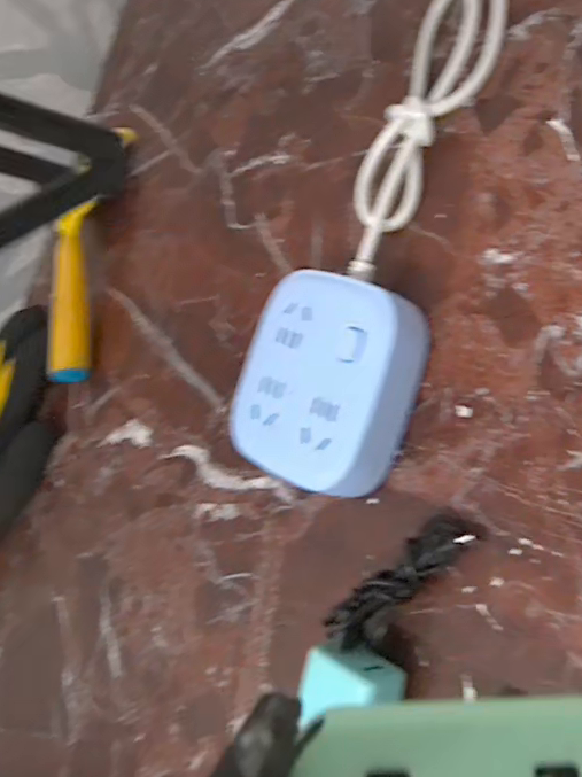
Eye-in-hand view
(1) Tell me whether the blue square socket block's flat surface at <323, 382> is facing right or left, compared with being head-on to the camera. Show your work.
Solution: Normal (right, down, forward): [-0.72, -0.21, -0.66]
Result: Left.
